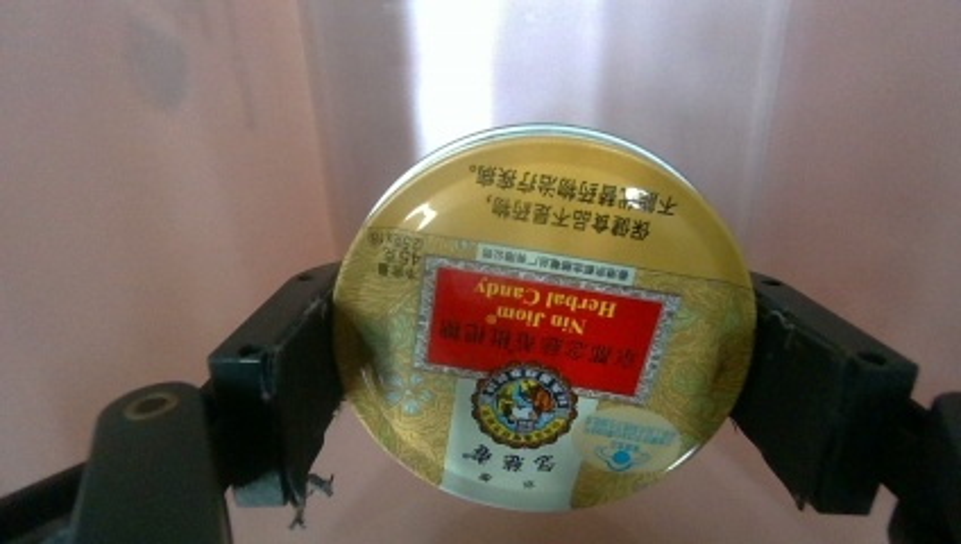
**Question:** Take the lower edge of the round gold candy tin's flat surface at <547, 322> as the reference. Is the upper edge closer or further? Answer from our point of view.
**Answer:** closer

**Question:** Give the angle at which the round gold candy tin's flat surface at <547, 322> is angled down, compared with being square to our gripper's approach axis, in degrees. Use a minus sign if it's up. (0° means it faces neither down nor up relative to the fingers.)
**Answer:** -1

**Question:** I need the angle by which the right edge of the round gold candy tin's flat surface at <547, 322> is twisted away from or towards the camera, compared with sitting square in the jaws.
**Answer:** 4 degrees towards

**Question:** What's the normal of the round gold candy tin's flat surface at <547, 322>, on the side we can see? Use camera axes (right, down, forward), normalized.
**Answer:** x=-0.06, y=0.30, z=-0.95

